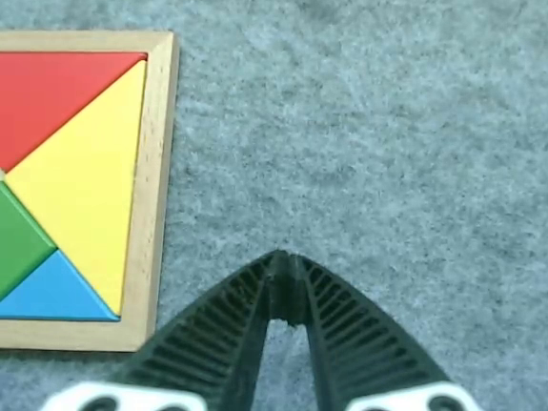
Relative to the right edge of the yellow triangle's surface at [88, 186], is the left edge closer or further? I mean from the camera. further
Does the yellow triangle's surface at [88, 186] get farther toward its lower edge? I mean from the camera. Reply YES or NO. NO
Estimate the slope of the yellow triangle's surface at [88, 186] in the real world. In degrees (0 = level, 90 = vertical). 1°
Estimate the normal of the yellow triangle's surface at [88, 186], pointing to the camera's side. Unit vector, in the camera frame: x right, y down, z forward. [-0.11, -0.14, -0.98]
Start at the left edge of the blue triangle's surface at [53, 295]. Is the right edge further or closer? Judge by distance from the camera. closer
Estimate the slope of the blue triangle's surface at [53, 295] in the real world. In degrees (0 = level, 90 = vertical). 1°
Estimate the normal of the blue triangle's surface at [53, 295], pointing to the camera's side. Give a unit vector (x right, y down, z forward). [-0.12, -0.13, -0.98]
